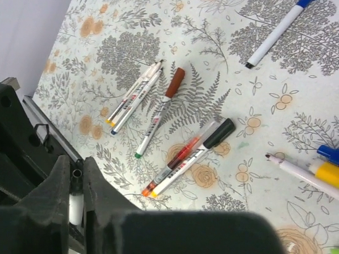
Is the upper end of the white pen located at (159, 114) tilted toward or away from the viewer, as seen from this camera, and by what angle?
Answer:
Toward by 7 degrees
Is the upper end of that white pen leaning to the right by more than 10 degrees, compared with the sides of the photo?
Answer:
Yes
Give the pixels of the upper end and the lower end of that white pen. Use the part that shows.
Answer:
(182, 68) and (137, 158)
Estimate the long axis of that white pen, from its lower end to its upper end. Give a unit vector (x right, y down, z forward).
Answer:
[0.44, -0.88, -0.15]
